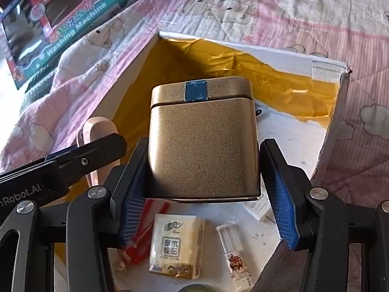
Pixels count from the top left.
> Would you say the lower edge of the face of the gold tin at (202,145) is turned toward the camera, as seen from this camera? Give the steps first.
Normal (right, down, forward): x=-0.27, y=-0.20, z=-0.94
Result: Yes.
